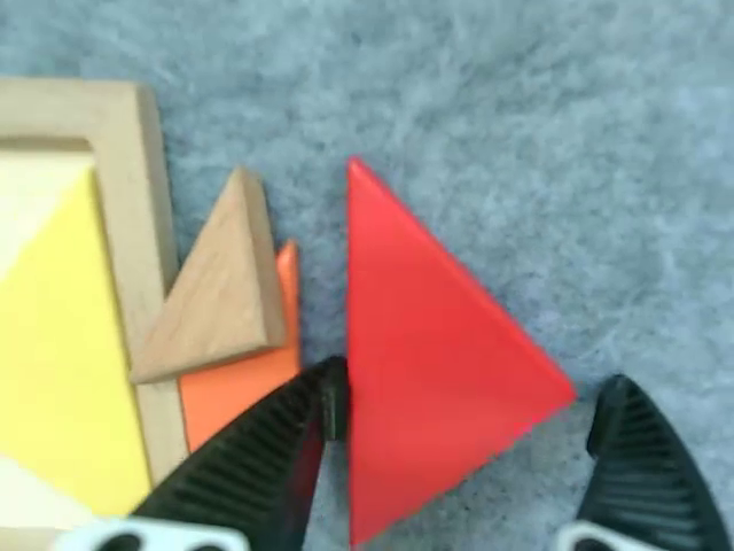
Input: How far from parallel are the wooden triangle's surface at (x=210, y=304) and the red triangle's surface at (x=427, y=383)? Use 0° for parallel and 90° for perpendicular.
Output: 24°
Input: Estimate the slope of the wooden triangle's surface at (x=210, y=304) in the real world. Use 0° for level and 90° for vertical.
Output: 29°
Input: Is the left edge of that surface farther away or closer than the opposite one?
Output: Farther away
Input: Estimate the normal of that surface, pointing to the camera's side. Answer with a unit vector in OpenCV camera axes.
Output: (-0.39, -0.01, -0.92)
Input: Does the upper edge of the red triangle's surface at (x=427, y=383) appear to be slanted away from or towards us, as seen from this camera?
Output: Towards us
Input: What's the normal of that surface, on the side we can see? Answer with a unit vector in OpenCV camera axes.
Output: (-0.12, 0.30, -0.95)
